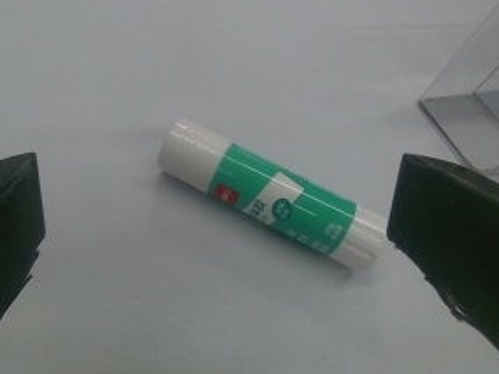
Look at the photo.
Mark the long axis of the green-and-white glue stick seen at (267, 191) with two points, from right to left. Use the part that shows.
(382, 252) and (166, 138)
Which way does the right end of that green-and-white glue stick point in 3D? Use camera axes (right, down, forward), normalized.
(0.88, 0.47, -0.02)
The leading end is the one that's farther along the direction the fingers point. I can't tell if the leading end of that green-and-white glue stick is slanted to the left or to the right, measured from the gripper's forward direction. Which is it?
To the left
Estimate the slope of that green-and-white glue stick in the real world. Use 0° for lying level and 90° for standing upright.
1°
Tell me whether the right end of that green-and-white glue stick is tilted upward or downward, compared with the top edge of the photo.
Downward
